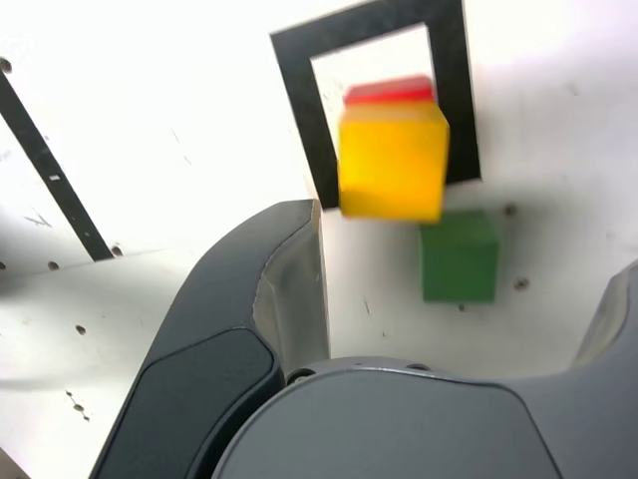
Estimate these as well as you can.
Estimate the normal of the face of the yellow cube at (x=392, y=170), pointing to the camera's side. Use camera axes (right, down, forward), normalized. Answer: (-0.17, 0.46, -0.87)
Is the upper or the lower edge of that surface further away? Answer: Lower.
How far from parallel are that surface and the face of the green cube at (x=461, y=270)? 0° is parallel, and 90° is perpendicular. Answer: 2 deg.
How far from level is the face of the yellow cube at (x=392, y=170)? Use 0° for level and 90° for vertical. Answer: 1 deg.
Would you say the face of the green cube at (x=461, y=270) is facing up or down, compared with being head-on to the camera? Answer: Down.
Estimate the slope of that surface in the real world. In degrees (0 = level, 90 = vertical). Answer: 2 deg.
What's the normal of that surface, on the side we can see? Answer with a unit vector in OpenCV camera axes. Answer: (-0.15, 0.44, -0.89)
